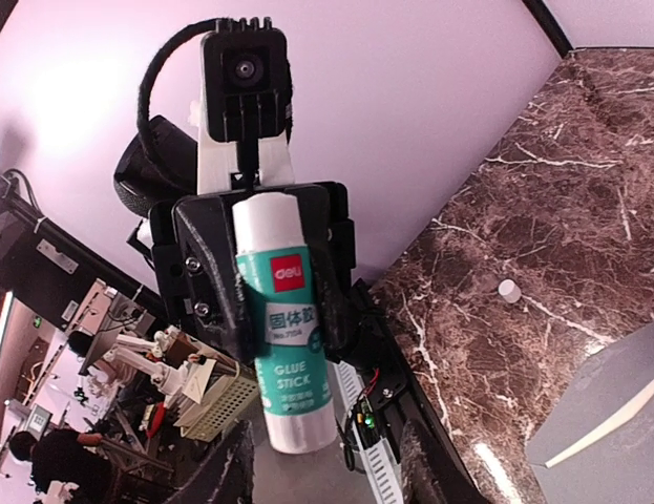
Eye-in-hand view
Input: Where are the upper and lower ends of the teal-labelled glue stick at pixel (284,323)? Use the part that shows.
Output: (267,192) and (306,453)
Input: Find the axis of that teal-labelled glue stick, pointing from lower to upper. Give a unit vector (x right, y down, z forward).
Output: x=-0.13, y=-0.99, z=0.02
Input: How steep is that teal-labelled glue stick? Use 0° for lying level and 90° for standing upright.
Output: 39°
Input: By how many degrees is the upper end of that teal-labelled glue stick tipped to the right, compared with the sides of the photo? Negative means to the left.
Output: -8
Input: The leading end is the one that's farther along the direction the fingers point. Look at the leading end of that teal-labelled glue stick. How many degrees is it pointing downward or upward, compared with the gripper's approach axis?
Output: upward by 64°
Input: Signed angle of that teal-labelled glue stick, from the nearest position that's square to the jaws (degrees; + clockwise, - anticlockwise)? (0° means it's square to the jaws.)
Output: -8
